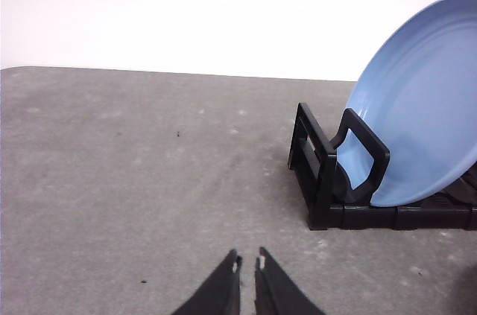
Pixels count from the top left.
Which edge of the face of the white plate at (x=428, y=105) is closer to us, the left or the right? The right edge
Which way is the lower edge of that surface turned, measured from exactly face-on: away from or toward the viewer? Toward the viewer
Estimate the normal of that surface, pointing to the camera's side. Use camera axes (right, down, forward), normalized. (-0.93, -0.30, -0.21)
